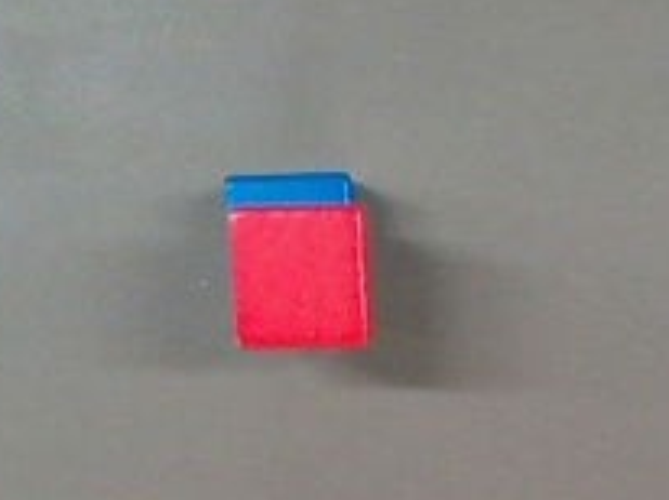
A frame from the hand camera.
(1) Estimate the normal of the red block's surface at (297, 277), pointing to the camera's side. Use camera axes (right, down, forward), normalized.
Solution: [-0.17, 0.03, -0.99]
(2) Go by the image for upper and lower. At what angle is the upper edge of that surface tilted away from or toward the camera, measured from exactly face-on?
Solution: toward by 3 deg
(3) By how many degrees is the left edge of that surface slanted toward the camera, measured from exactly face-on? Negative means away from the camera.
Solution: -11
